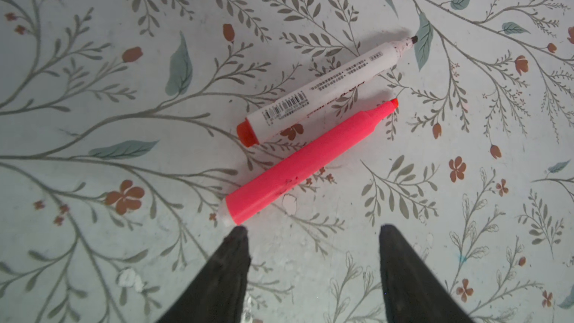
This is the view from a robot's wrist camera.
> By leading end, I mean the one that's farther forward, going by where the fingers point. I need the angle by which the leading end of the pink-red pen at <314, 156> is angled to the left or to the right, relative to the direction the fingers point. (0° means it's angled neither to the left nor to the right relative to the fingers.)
to the right by 61 deg
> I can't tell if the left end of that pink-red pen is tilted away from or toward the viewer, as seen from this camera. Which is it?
toward the viewer
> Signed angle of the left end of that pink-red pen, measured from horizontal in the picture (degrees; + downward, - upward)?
33
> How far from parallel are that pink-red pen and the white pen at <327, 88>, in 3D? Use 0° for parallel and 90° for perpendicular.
1 deg
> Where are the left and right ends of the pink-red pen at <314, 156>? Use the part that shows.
<221, 217> and <397, 101>
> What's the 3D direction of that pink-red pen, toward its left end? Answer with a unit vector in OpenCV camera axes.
(-0.86, 0.50, -0.09)
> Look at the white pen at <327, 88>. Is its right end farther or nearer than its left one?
farther
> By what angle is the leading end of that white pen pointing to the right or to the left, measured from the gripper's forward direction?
to the right by 62 deg
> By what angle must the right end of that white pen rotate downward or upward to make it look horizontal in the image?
turn it downward by 29 deg
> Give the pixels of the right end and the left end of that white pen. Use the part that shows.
<417, 39> and <238, 137>
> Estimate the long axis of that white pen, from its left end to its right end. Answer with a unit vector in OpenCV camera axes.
(0.87, -0.48, 0.08)
